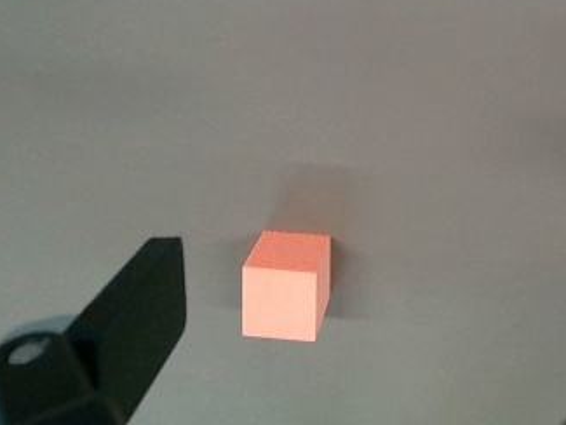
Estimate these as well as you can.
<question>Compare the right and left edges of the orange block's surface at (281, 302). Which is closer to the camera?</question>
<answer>Right</answer>
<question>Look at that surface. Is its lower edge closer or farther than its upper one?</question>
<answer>Farther</answer>
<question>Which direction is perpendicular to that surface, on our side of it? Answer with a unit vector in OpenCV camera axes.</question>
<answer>x=-0.24, y=0.45, z=-0.86</answer>
